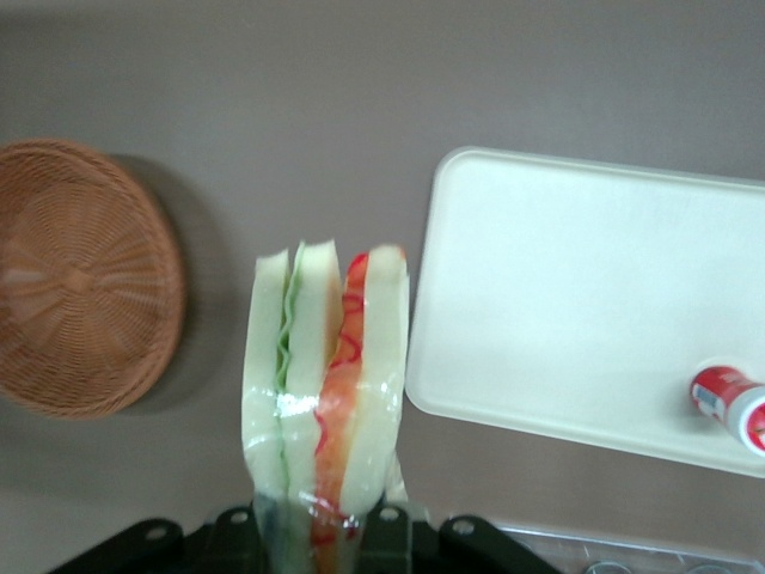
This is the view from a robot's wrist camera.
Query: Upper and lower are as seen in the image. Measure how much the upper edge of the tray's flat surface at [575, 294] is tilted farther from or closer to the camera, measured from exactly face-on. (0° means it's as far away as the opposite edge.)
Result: Closer by 8 deg.
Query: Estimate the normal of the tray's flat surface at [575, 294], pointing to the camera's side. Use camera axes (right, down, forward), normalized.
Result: x=-0.17, y=0.12, z=-0.98
